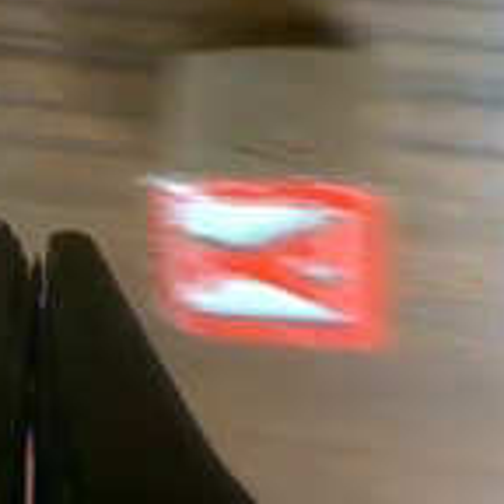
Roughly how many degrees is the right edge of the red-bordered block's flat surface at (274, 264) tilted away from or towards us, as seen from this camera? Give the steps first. Normal (right, down, forward): x=-0.02, y=0.71, z=-0.71
Result: 0°.
